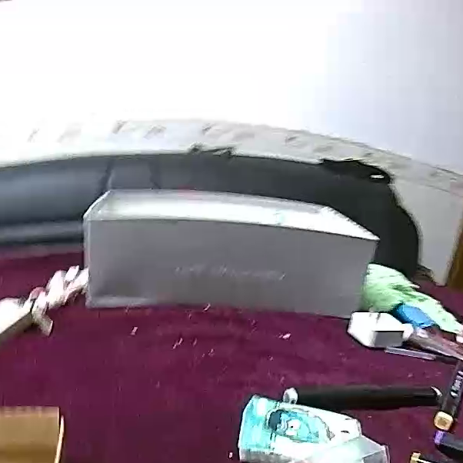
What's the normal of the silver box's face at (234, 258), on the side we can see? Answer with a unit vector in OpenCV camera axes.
x=0.11, y=0.25, z=-0.96
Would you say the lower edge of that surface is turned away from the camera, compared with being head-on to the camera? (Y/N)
Y
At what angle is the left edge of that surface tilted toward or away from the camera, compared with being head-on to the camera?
7 degrees toward the camera
